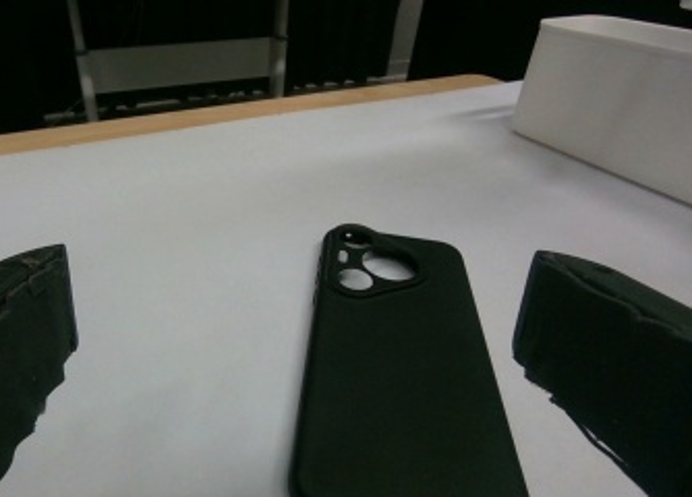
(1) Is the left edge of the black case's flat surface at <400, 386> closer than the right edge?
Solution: Yep
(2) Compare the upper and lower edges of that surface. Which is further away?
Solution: Upper
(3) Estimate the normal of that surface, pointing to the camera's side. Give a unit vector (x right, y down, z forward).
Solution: [0.15, -0.80, -0.58]
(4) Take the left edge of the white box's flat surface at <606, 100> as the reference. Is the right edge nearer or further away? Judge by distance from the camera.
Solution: Nearer
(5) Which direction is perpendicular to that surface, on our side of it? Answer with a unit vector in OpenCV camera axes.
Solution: [-0.79, 0.30, -0.53]
